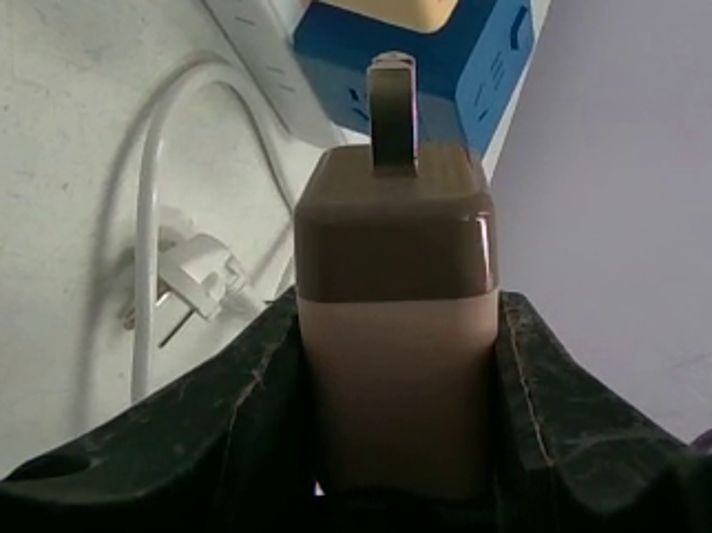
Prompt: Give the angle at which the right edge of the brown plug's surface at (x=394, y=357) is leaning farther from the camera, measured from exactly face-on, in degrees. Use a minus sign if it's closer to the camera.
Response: -5

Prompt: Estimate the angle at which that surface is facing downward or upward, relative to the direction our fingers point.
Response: Upward by 33°

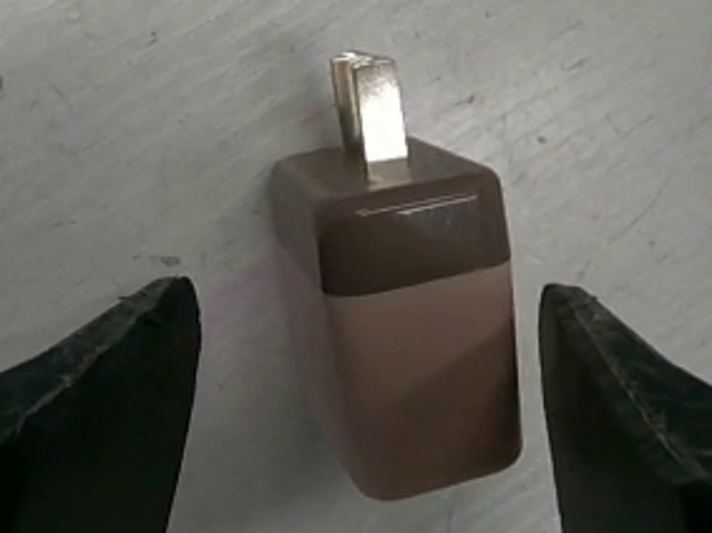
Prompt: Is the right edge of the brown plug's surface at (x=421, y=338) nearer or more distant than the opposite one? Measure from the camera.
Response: More distant

